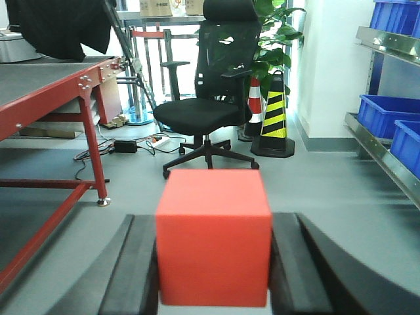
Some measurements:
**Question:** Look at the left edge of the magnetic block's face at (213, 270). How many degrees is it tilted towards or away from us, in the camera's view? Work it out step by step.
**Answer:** Normal (right, down, forward): (0.01, 0.38, -0.92)
Result: towards us by 1 deg

